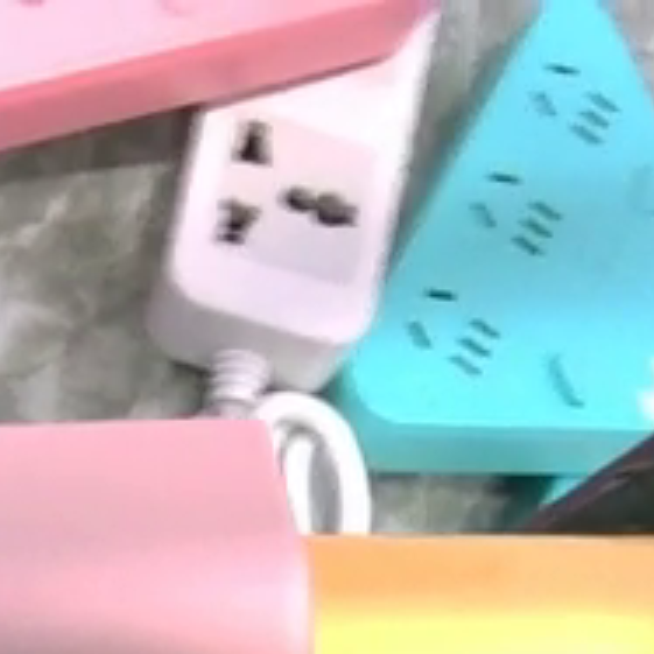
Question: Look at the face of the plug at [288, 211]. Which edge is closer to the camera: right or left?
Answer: Left.

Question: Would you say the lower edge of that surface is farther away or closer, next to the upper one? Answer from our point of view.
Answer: Closer.

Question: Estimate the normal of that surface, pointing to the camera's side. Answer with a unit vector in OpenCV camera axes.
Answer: (0.30, -0.37, -0.88)

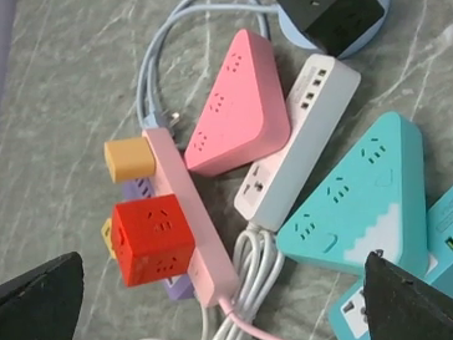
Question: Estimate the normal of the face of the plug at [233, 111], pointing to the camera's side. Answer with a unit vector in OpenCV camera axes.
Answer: (-0.82, -0.27, -0.51)

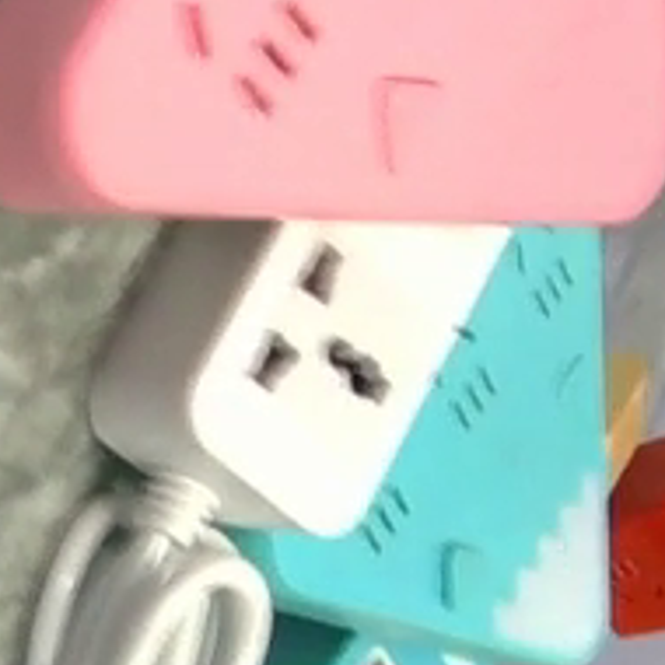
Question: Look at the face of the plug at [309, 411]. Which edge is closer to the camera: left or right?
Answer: Left.

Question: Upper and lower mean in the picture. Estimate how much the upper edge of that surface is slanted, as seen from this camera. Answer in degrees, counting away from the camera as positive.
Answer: -5

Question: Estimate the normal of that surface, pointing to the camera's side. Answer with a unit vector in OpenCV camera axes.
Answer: (0.70, 0.02, -0.71)

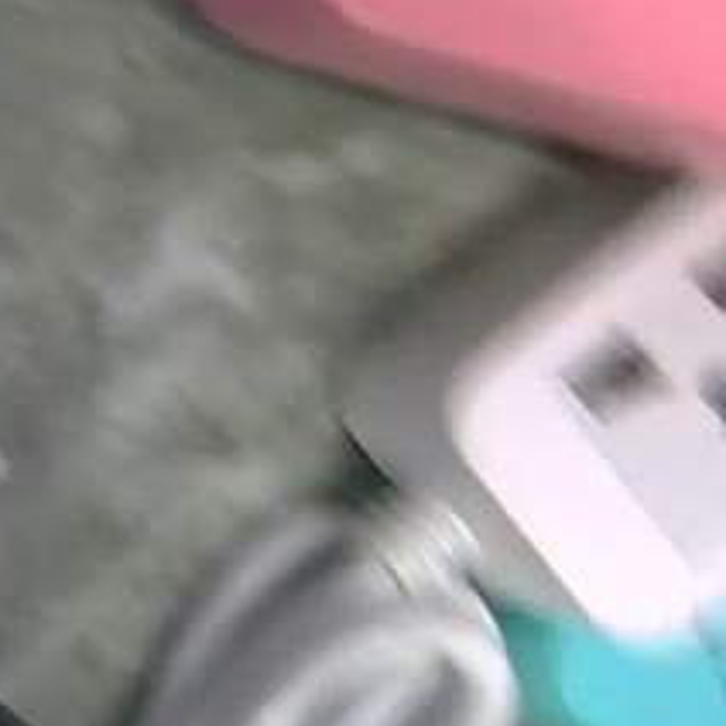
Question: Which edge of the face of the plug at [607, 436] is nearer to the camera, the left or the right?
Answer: Left.

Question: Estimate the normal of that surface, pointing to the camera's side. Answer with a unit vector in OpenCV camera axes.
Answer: (0.43, 0.10, -0.90)

